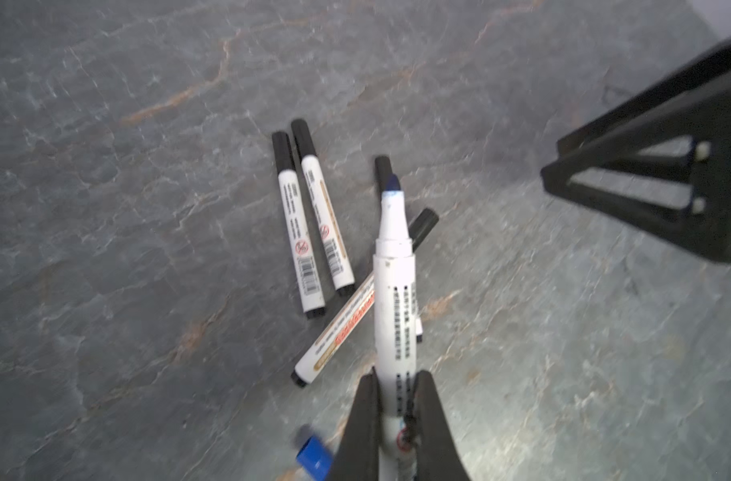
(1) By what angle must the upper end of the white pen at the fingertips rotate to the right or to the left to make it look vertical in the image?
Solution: 0°
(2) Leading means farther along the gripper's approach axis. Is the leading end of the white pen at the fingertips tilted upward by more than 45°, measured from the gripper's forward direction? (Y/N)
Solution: Y
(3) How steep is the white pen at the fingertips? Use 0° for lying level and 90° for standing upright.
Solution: 16°
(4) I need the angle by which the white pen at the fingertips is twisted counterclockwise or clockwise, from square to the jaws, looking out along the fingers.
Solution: 0°
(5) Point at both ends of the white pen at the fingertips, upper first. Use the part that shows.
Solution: column 395, row 175 and column 394, row 480
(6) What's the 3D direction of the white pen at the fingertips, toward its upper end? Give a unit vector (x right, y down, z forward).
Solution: x=0.00, y=-1.00, z=0.01
